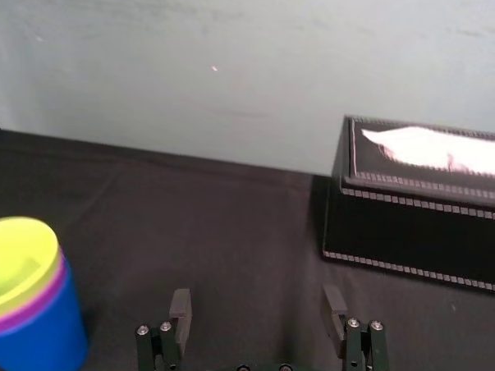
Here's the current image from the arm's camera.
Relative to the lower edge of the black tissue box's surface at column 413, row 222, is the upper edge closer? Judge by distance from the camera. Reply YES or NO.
YES

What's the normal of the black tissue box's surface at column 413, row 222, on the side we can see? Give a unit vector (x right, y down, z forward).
[-0.22, 0.57, -0.79]

